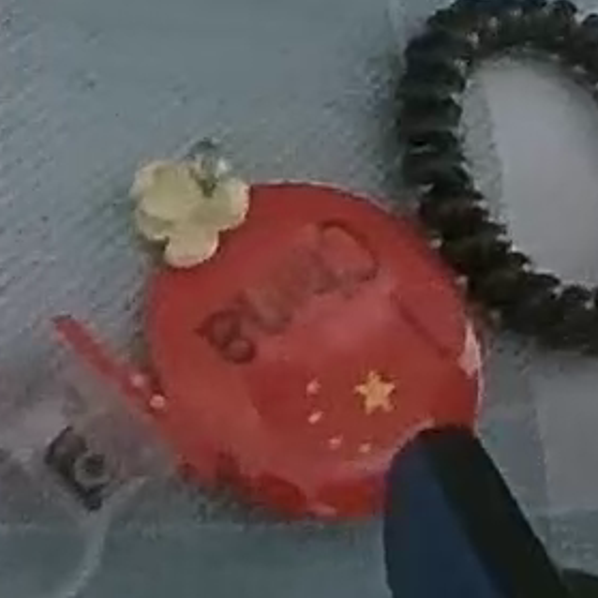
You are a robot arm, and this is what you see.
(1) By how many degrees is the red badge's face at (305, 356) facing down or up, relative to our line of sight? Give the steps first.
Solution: Normal (right, down, forward): [0.40, -0.37, -0.84]
Result: 21° up
